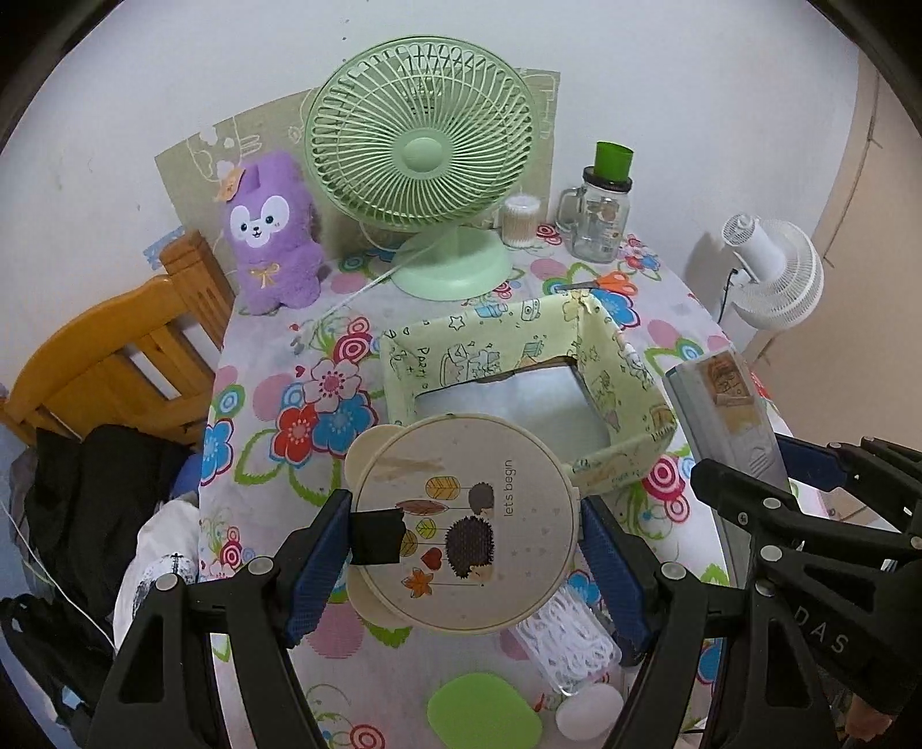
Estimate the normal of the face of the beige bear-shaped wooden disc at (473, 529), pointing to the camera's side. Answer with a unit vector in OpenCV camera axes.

[-0.03, -0.44, -0.90]

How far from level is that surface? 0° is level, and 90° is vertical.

12°

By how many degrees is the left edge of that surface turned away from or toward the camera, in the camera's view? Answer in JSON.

{"direction": "none", "degrees": 0}

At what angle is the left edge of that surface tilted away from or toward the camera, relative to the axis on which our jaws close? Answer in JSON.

{"direction": "away", "degrees": 2}

